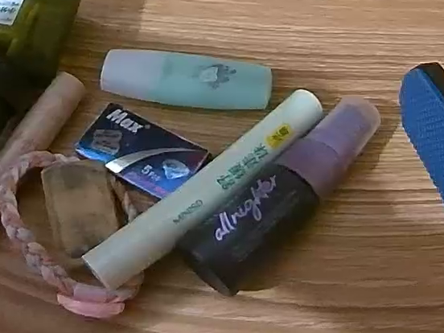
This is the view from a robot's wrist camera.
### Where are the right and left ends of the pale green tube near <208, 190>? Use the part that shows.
<313, 94> and <96, 277>

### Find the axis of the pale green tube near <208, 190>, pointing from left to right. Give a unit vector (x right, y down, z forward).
[0.69, -0.62, 0.38]

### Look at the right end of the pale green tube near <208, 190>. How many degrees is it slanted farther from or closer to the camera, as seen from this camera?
21° farther from the camera

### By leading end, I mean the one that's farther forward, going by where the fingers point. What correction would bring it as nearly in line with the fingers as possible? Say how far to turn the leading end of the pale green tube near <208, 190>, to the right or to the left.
turn it 48° to the left

